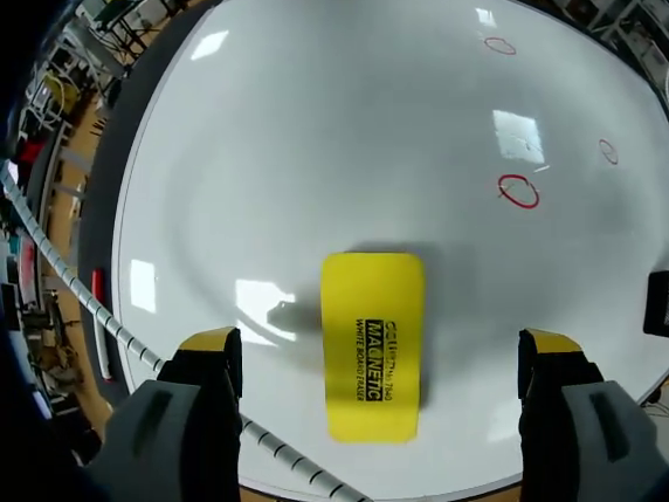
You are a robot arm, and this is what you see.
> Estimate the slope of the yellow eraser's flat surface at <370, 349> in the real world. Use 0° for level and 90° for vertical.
1 deg
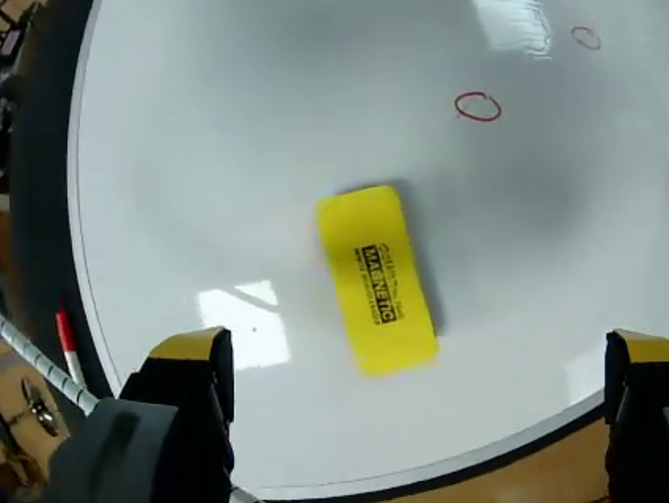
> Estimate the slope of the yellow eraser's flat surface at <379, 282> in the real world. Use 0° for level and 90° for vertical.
2 deg
